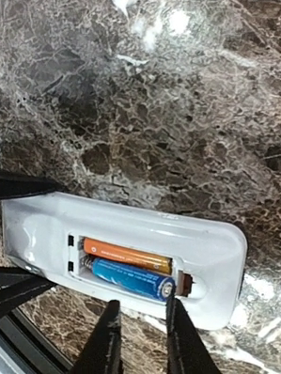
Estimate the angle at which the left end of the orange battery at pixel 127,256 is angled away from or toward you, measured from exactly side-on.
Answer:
22° away.
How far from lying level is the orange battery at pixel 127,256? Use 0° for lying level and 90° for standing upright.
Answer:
1°.
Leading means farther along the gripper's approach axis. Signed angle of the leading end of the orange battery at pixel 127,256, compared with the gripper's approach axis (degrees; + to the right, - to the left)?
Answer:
-67
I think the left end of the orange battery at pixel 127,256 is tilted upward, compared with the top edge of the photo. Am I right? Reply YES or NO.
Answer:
YES
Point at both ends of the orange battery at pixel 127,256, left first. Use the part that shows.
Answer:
82,244 and 172,267
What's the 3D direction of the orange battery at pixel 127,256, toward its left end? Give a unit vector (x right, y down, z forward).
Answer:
[-0.91, -0.15, 0.38]
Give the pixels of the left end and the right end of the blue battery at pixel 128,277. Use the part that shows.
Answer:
83,261 and 173,291
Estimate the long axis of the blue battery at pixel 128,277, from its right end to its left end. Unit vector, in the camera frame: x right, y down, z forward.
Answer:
[-0.87, -0.17, 0.46]
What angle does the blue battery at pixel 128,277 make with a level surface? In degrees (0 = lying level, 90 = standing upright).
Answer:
4°.
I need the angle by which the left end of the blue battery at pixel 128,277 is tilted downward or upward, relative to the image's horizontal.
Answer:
19° up.
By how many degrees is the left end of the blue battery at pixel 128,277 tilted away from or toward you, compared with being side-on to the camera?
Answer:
26° away.
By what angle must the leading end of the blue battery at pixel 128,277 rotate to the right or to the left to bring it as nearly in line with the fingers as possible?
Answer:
Turn it 62° right.
